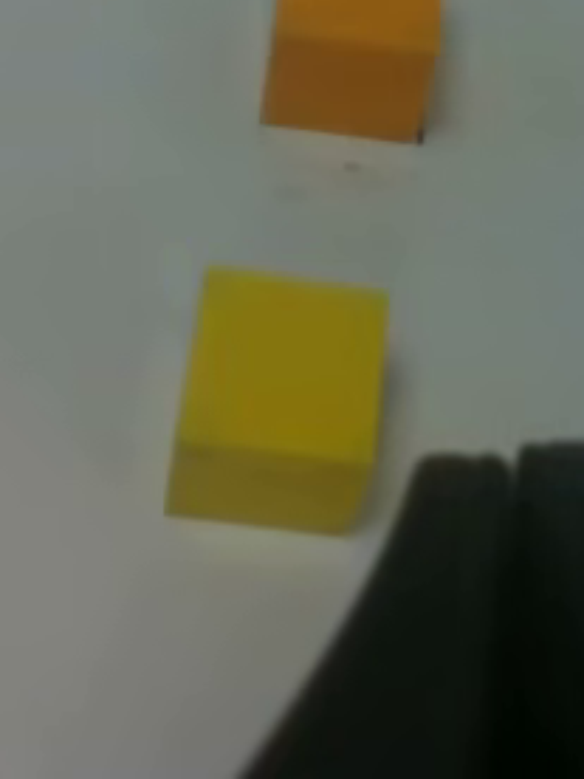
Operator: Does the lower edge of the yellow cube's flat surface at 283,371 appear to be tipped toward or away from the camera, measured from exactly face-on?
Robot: toward
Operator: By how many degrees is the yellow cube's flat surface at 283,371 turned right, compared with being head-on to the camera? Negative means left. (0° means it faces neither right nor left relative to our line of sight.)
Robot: 10
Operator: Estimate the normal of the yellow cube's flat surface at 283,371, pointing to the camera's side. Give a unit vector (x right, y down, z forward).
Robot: (0.17, -0.36, -0.92)
